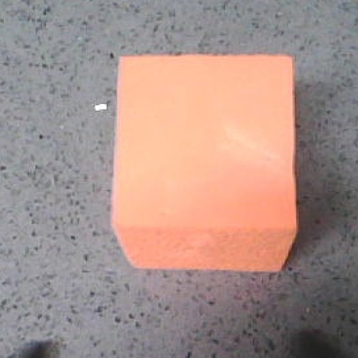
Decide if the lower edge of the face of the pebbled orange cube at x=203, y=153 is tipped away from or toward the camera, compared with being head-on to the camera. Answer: toward the camera
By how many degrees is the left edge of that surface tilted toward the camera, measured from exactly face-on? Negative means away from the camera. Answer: 0
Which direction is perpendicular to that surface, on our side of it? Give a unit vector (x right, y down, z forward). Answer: [-0.04, -0.38, -0.93]
